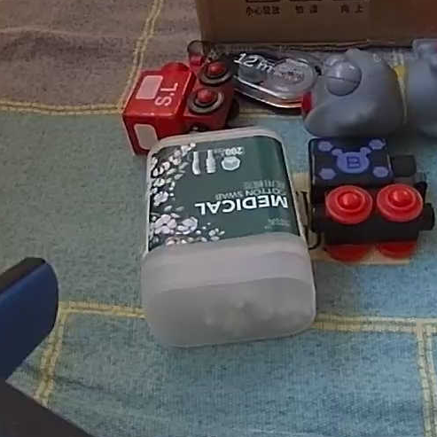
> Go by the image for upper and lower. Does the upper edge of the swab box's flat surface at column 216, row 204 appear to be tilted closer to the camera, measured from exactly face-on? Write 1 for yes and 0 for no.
0
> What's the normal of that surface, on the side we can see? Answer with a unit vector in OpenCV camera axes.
x=-0.12, y=-0.64, z=-0.76
